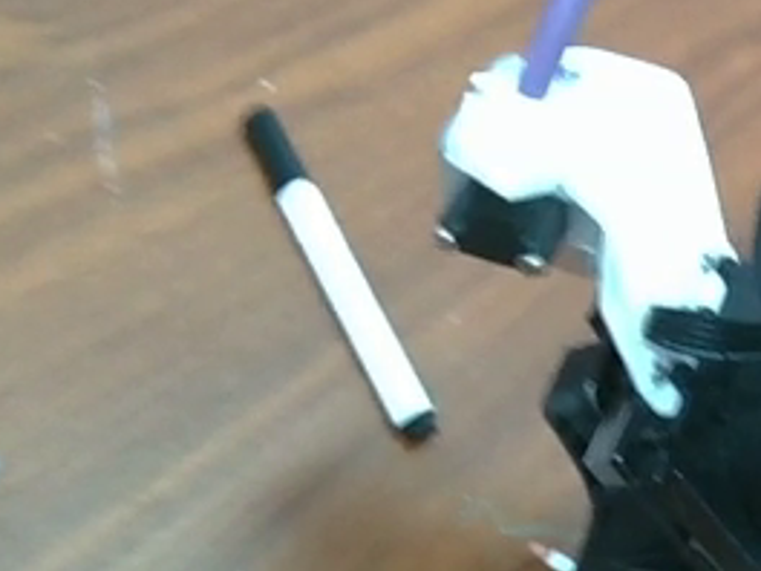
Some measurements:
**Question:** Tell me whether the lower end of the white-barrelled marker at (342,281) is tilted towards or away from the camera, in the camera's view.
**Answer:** towards

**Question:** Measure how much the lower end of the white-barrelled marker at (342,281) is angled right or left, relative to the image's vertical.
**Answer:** 28° right

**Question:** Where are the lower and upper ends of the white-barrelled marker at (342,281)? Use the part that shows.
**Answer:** (426,437) and (251,109)

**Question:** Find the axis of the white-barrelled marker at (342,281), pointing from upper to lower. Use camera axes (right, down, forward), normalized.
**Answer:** x=0.41, y=0.83, z=-0.38

